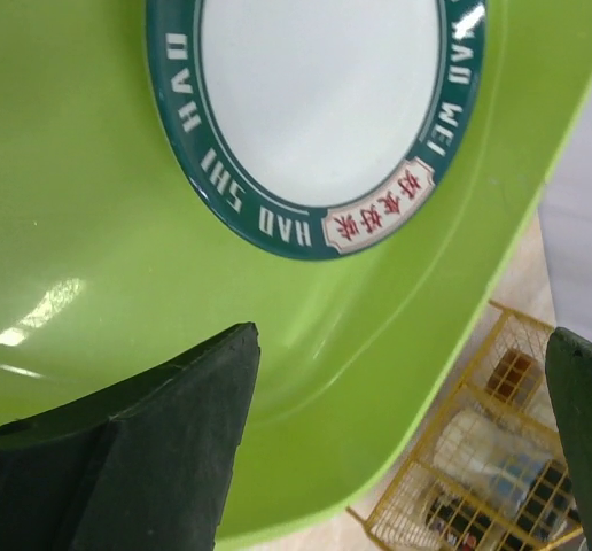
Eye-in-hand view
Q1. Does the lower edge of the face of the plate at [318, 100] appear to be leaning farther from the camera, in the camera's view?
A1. Yes.

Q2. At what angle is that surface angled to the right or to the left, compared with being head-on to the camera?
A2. 39 degrees right.

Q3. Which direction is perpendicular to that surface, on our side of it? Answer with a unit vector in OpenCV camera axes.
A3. (0.60, 0.35, -0.72)

